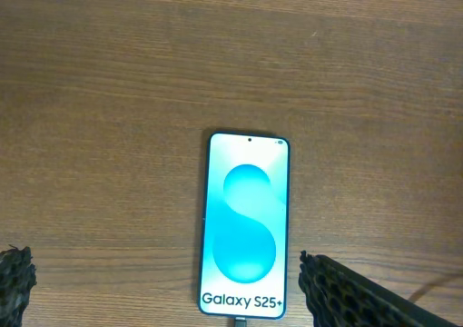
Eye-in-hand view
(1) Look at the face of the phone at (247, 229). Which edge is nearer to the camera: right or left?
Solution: the left edge
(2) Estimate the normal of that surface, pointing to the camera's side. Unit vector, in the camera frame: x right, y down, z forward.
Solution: x=0.23, y=-0.16, z=-0.96
